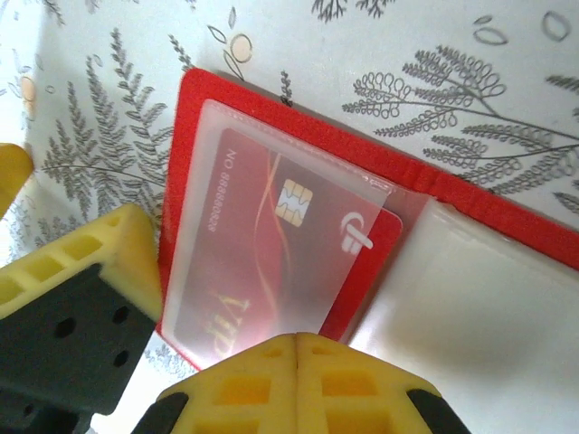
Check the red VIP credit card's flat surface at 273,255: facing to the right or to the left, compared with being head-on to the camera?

To the left.

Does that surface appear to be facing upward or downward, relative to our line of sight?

Downward.

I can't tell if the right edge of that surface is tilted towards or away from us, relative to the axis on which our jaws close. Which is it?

Towards us.

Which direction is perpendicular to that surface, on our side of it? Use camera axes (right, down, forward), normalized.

[-0.53, 0.25, -0.81]

